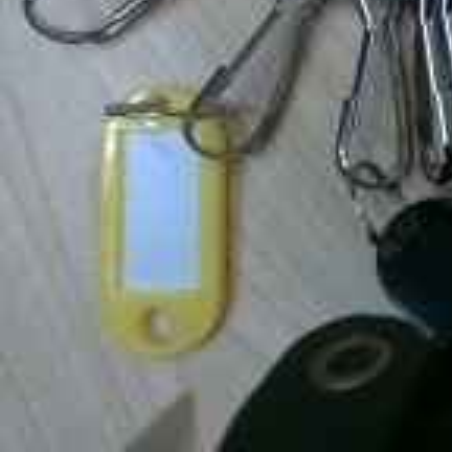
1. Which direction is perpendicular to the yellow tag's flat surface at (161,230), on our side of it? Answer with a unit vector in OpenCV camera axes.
(-0.49, 0.14, -0.86)
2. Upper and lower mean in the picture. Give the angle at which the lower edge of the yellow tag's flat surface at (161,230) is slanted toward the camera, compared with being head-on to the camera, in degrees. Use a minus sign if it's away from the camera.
-9
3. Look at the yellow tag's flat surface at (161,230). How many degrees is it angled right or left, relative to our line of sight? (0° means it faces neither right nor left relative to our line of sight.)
left by 33 degrees
